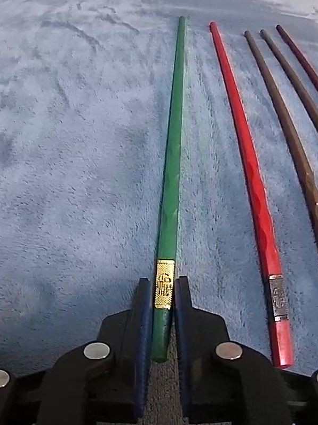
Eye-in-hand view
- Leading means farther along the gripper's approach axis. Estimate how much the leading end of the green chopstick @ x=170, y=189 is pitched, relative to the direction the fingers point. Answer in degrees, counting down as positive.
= -44
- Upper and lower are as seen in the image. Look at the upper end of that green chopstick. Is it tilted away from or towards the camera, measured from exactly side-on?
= Away.
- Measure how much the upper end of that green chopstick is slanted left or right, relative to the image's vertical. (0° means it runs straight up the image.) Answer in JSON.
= {"direction": "right", "degrees": 4}
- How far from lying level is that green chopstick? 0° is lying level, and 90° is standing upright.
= 1 degree.
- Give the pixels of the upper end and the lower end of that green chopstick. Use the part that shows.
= x=182, y=16 and x=158, y=361
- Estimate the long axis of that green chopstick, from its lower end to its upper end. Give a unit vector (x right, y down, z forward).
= x=0.08, y=-0.87, z=0.48
